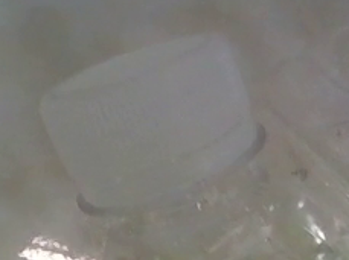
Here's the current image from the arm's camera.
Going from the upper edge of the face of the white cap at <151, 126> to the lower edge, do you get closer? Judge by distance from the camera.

no

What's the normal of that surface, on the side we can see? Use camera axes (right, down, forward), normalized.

(0.09, 0.22, -0.97)

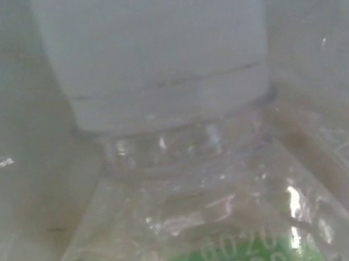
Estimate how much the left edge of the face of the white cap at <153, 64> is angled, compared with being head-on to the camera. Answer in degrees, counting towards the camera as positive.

-3

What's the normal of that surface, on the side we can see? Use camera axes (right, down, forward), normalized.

(0.01, 0.18, -0.98)

